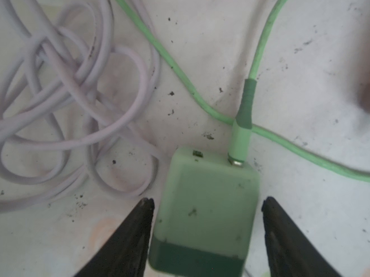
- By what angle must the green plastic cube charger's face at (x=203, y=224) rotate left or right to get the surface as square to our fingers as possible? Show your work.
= Normal (right, down, forward): x=-0.07, y=0.09, z=-0.99
Fingers: x=0.09, y=-0.60, z=0.80
Result: turn it 3° left
